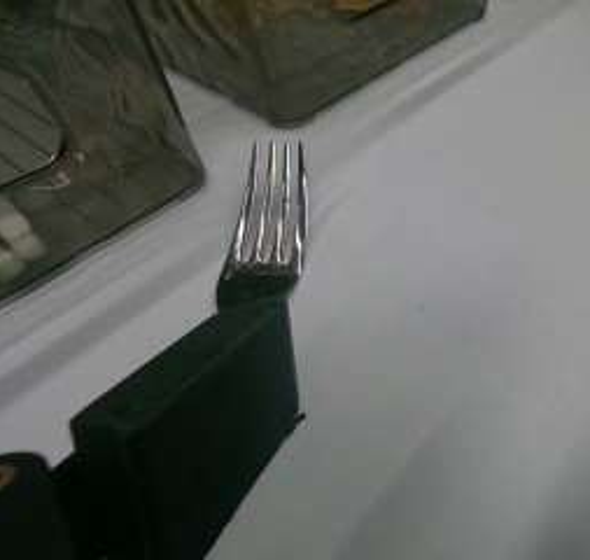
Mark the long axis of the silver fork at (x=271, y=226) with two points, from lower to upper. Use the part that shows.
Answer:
(x=254, y=313) and (x=288, y=139)
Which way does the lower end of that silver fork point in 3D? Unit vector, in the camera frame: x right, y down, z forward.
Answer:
[-0.10, 0.77, -0.63]
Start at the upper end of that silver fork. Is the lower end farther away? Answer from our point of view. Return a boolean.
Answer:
False
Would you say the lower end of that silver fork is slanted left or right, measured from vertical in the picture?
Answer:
Left.
